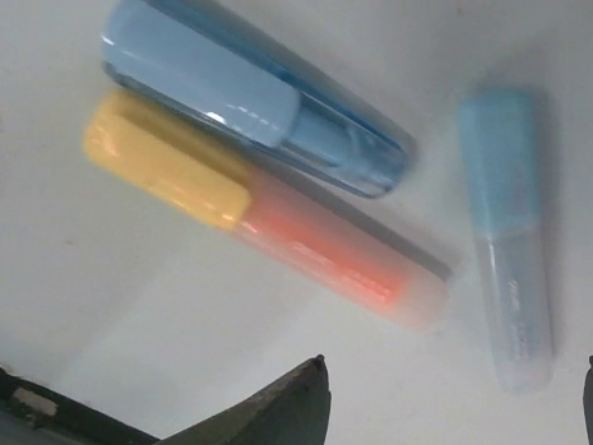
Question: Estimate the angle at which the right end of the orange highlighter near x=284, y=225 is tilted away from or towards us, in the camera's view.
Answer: away by 9 degrees

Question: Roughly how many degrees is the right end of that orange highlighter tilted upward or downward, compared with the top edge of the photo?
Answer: down by 30 degrees

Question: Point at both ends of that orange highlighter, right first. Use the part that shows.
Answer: x=439, y=313 and x=93, y=115

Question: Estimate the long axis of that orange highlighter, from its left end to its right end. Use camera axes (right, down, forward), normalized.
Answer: x=0.85, y=0.50, z=0.16

